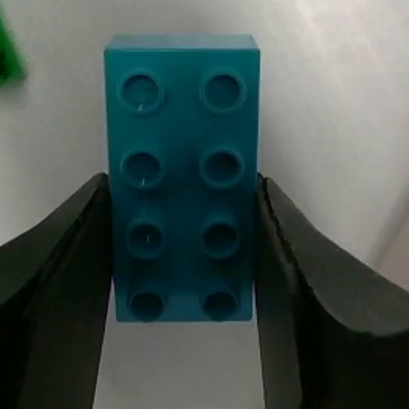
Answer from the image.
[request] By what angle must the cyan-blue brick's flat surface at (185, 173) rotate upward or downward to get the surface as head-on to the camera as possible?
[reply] Turn it up by 20 deg.
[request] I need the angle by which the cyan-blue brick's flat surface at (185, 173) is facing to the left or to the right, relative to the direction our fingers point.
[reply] Right by 2 deg.
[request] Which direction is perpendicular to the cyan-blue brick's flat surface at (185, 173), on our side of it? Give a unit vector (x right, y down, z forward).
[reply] x=0.01, y=0.39, z=-0.92
